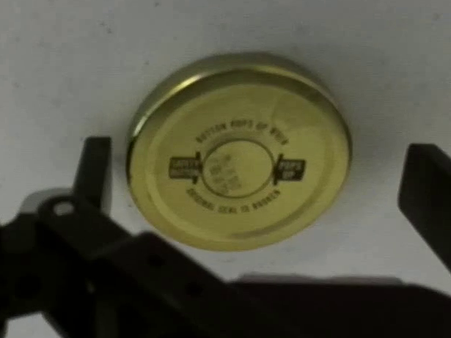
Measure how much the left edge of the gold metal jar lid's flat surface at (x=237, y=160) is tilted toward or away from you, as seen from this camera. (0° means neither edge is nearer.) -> 12° toward me
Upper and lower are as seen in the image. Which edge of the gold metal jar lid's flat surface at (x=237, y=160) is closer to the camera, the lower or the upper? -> the upper edge
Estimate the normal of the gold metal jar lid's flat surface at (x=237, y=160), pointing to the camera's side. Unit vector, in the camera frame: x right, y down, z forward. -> x=0.15, y=0.57, z=-0.81
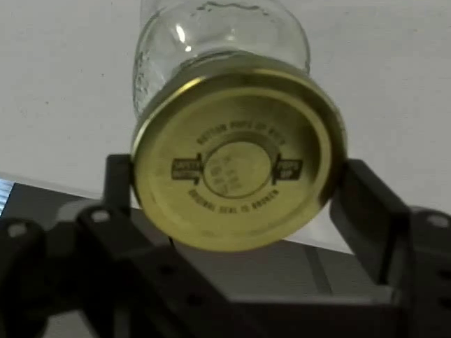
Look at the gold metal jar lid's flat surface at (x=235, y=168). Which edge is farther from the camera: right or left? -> the right edge
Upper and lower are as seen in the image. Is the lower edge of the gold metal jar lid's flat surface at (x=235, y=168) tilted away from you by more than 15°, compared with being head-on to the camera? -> yep
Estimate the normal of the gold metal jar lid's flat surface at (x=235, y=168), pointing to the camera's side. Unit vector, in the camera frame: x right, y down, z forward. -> x=0.15, y=0.39, z=-0.91
